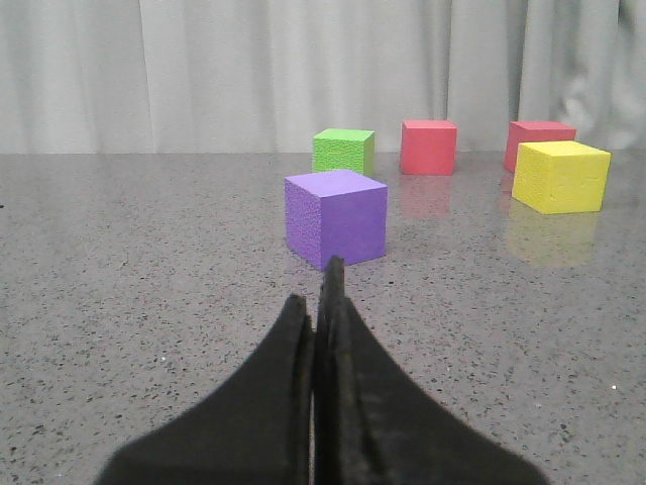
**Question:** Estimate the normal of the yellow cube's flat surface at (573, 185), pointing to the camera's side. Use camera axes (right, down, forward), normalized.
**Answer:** x=0.14, y=0.40, z=-0.91

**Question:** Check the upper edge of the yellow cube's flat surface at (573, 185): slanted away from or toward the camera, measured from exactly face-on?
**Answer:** toward the camera

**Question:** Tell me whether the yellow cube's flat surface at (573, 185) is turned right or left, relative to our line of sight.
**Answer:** right

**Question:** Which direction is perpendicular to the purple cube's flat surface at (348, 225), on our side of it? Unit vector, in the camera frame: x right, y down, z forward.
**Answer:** x=0.48, y=0.35, z=-0.81

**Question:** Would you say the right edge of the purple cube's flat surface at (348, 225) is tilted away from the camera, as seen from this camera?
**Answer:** yep

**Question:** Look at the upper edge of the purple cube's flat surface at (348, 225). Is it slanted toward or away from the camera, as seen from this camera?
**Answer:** toward the camera

